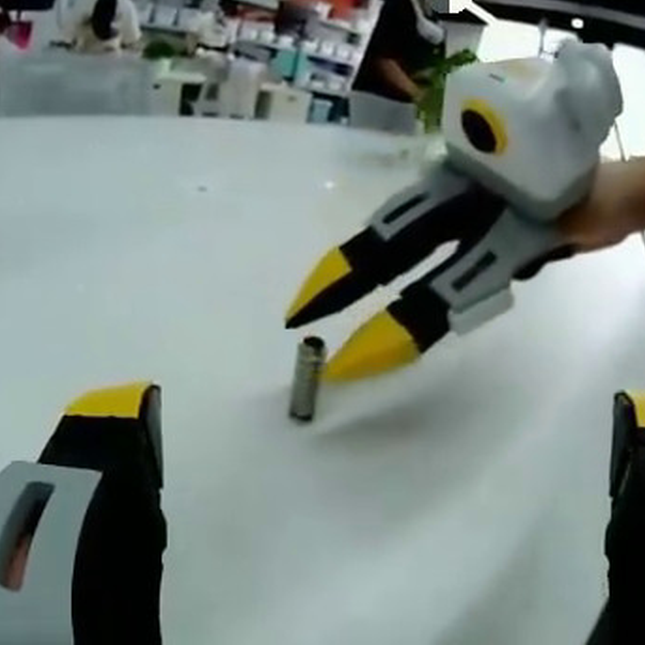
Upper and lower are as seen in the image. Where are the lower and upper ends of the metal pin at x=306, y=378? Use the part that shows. x=300, y=420 and x=313, y=336
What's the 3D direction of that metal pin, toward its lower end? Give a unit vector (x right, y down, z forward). [-0.16, 0.79, 0.59]
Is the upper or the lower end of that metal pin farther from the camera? lower
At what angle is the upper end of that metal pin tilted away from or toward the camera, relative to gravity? toward by 1 deg
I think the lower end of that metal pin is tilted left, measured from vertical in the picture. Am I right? yes
